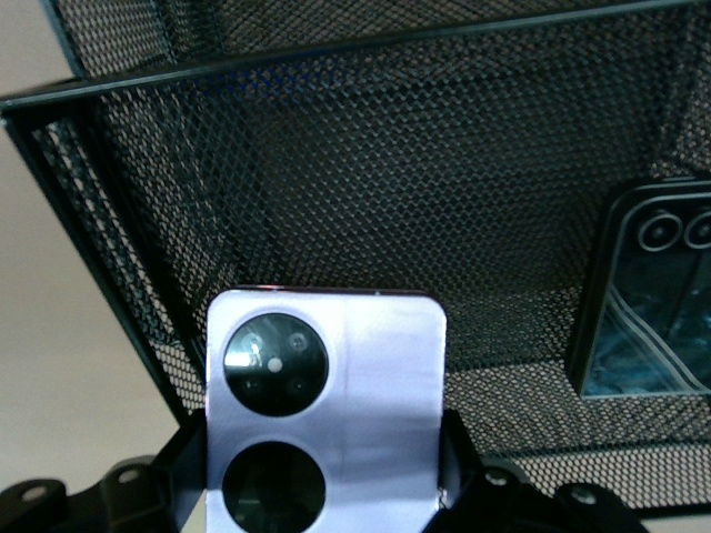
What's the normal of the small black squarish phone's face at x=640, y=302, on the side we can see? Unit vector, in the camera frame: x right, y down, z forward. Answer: (-0.03, 0.53, -0.85)
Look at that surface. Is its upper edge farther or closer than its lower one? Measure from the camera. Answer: closer
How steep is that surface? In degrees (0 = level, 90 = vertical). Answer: 2°
